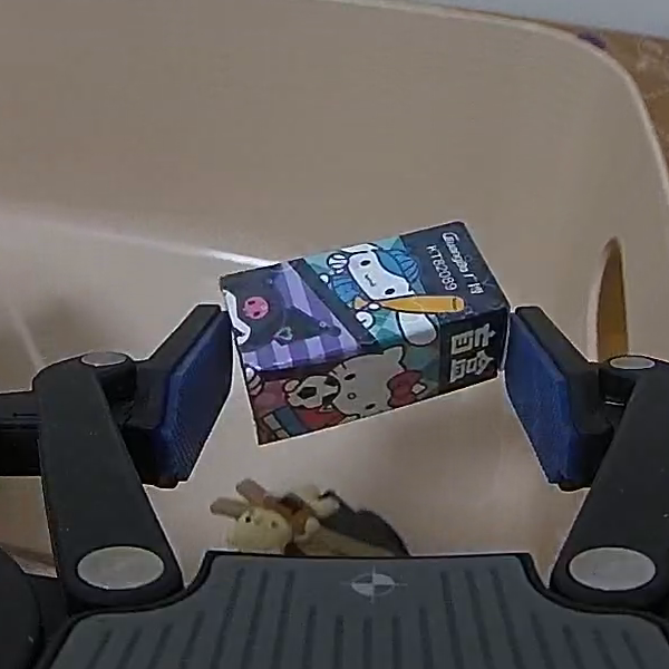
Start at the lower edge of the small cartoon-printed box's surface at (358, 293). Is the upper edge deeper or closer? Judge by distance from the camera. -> Deeper
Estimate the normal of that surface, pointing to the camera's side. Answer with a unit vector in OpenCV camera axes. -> x=-0.06, y=-0.59, z=-0.81
